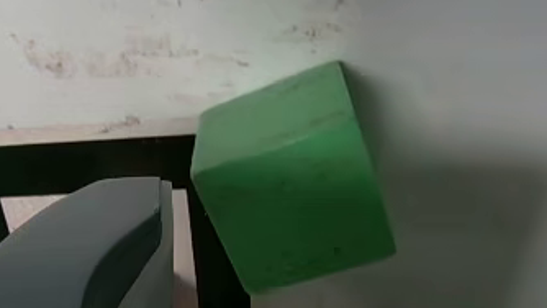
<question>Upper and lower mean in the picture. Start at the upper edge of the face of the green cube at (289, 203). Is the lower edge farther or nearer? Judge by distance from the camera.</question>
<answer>farther</answer>
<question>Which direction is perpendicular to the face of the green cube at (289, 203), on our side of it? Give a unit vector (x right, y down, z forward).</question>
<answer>(0.03, 0.45, -0.89)</answer>
